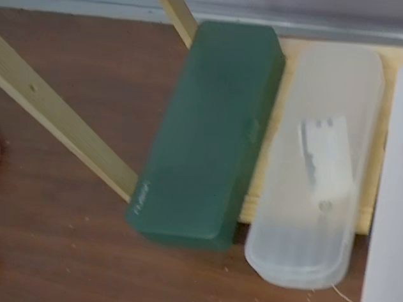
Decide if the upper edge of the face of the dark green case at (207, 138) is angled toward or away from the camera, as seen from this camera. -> away
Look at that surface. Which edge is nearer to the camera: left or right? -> right
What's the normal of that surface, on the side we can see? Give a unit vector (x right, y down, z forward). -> (-0.44, -0.66, -0.61)
